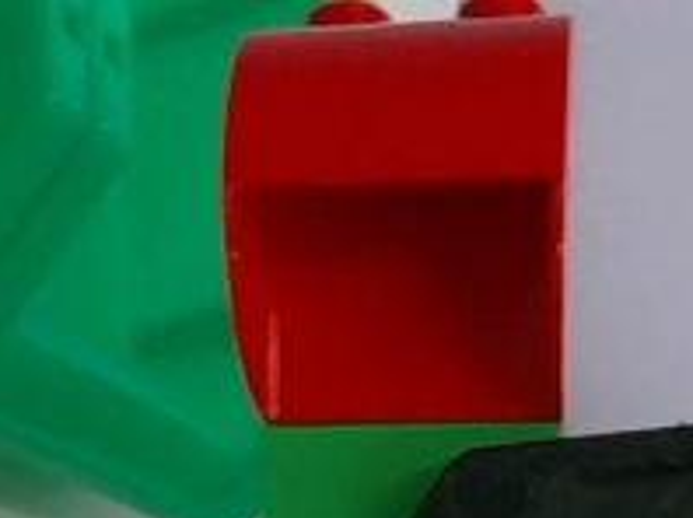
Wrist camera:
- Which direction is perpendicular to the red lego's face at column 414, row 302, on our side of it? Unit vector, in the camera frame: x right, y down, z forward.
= x=-0.10, y=-0.14, z=-0.98
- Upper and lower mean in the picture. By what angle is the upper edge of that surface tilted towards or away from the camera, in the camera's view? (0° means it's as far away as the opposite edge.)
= 7 degrees away from the camera
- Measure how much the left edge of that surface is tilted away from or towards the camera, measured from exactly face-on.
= 3 degrees away from the camera
